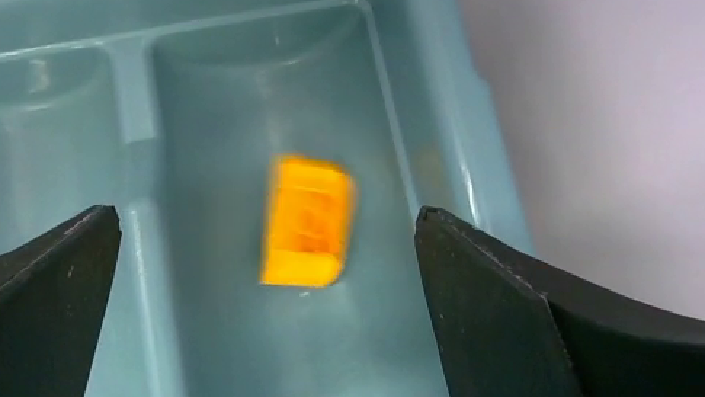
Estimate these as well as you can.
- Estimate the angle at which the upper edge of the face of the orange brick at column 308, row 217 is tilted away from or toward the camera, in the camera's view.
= Away from the camera by 5 deg.
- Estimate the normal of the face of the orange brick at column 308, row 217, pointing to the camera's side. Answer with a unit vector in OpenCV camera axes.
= x=0.20, y=-0.12, z=-0.97
